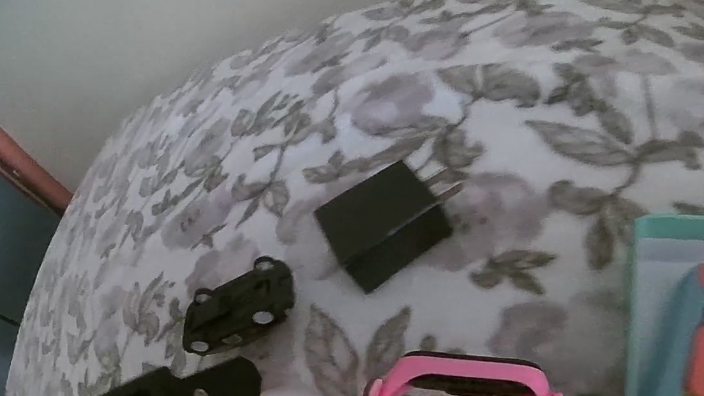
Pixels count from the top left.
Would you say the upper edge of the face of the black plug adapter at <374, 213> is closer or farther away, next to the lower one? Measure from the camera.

Farther away.

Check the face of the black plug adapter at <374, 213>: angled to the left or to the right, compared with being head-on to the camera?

Left.

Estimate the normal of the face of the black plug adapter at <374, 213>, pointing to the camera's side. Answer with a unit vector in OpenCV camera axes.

[-0.37, -0.62, -0.69]

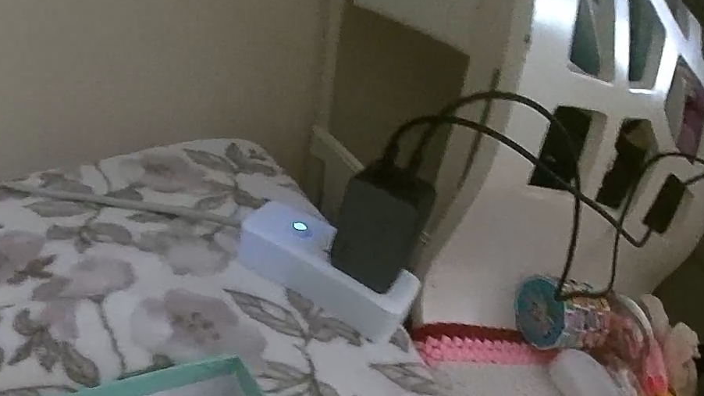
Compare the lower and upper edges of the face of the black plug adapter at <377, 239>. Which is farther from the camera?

Lower.

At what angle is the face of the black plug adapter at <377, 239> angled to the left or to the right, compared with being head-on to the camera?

22 degrees left.

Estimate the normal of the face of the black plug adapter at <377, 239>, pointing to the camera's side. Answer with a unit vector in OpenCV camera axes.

[-0.36, 0.39, -0.85]

